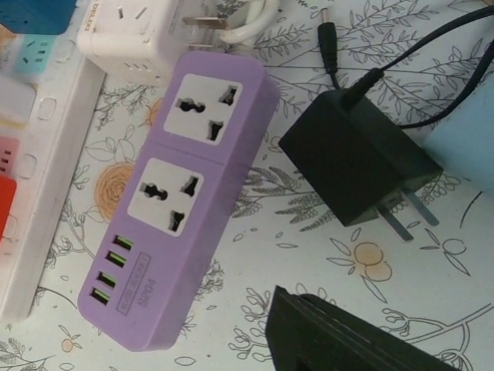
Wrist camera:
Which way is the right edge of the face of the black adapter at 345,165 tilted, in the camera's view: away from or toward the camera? Toward.
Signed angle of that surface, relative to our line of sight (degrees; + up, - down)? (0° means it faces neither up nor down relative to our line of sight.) -6
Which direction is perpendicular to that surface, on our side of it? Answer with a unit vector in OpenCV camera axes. [-0.66, 0.12, -0.74]
